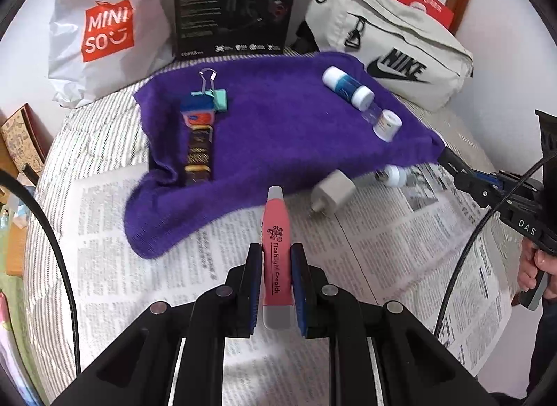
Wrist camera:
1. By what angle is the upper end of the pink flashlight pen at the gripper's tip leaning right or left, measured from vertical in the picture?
Left by 2 degrees
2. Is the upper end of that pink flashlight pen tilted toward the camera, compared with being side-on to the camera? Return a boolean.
False
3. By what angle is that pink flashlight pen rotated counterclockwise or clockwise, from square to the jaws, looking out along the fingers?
Counterclockwise by 3 degrees
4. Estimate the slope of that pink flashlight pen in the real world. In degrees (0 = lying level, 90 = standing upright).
1 degree
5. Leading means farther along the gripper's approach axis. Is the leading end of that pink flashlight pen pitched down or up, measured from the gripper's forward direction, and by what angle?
Up by 46 degrees
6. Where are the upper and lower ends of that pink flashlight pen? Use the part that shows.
[273, 185] and [279, 329]
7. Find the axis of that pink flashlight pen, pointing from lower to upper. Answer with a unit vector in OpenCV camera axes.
(-0.04, -0.89, 0.44)
